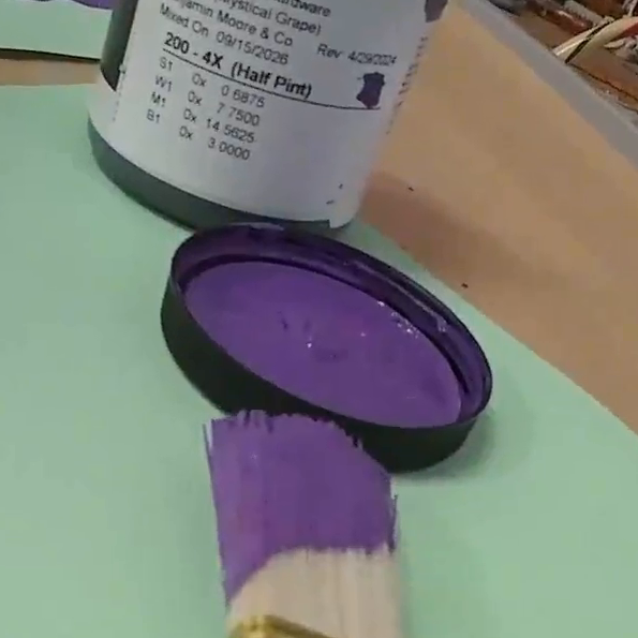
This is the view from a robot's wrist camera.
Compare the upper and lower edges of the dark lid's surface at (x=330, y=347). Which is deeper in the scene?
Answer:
Upper
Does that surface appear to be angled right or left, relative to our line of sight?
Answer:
Right
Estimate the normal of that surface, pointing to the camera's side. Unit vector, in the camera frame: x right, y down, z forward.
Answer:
[0.34, -0.83, -0.44]
